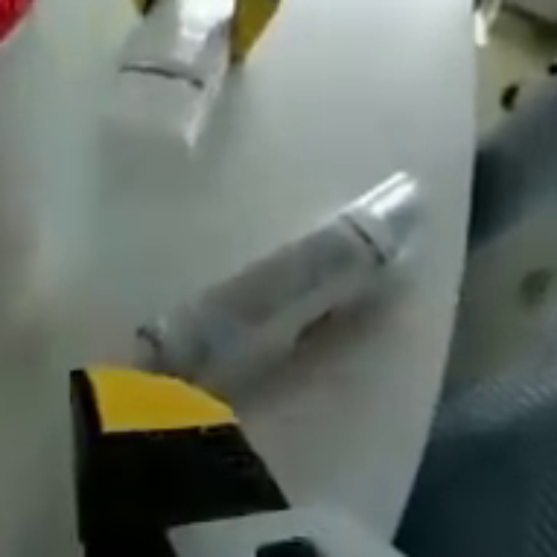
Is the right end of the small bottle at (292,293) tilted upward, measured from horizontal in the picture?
yes
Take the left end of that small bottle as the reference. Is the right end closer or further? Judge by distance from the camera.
further
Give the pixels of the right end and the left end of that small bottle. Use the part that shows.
(423,194) and (152,380)
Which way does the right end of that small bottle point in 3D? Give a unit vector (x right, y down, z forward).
(0.72, -0.45, 0.53)
